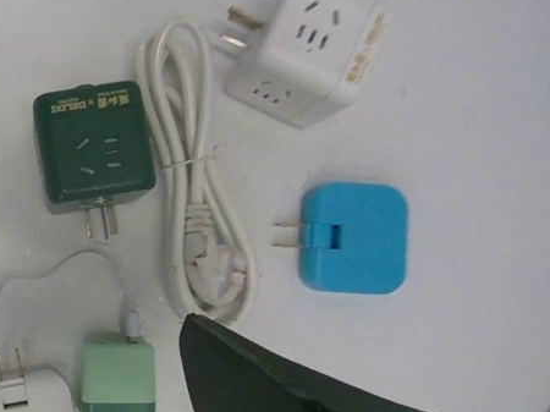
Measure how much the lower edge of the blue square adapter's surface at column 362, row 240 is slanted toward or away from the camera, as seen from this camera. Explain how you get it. Normal (right, down, forward): [0.35, -0.13, -0.93]
Result: toward by 4 deg
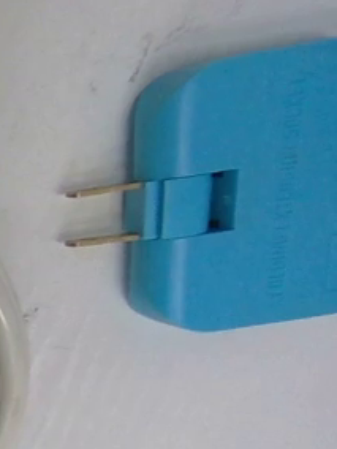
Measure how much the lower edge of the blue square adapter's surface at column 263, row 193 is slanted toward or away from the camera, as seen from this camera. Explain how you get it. Normal (right, down, forward): [0.50, 0.11, -0.86]
Result: away by 6 deg
